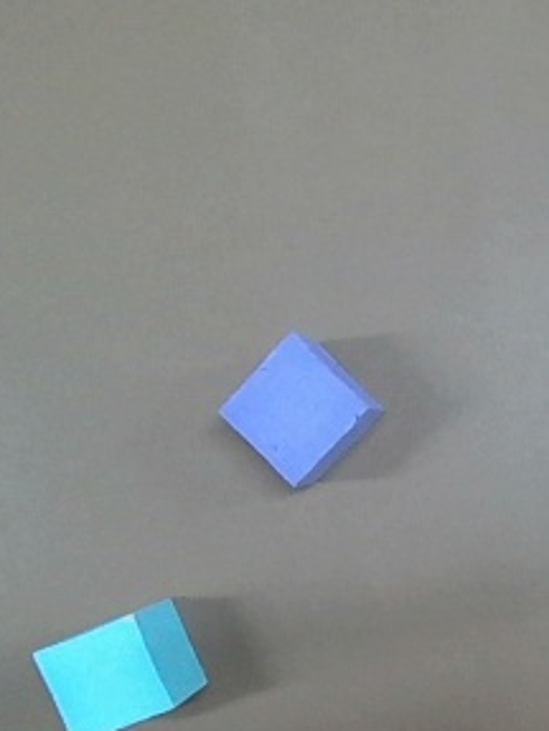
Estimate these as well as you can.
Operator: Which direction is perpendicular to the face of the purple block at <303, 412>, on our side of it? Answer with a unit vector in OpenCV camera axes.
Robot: [-0.31, -0.07, -0.95]
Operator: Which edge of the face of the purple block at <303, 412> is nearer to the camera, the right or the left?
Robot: right
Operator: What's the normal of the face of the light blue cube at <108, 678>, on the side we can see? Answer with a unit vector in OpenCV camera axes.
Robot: [-0.31, -0.08, -0.95]
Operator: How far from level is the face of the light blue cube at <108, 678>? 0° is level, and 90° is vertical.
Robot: 2 degrees
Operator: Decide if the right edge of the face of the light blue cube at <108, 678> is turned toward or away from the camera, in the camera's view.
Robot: toward
